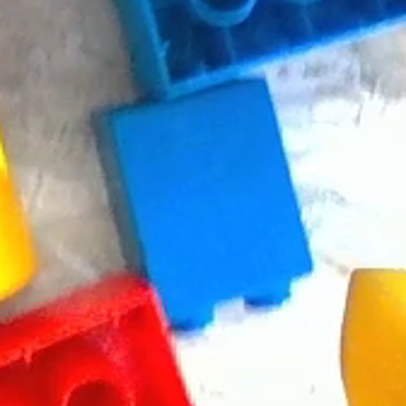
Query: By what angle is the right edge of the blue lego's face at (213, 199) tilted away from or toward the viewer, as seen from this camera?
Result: away from the viewer by 21°
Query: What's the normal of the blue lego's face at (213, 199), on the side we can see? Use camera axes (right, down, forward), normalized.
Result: x=0.35, y=0.12, z=-0.93
